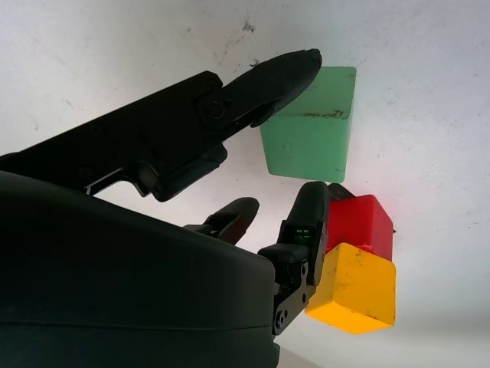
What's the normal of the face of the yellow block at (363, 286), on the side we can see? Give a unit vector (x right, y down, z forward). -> x=0.24, y=-0.52, z=-0.82
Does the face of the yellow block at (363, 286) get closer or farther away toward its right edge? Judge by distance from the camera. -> farther away
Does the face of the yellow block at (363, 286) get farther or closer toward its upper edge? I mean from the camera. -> farther
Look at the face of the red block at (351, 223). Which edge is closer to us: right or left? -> right
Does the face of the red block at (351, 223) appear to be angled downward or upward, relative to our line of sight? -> up
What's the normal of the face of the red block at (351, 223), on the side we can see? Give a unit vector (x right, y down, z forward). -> x=-0.58, y=-0.60, z=-0.55
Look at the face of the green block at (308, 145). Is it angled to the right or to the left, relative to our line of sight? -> left
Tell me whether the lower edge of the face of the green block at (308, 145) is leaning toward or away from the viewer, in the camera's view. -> away
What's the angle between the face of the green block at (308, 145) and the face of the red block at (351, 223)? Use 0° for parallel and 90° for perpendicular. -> 84 deg
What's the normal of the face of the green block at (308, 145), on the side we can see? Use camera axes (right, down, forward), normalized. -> x=-0.35, y=0.72, z=-0.60
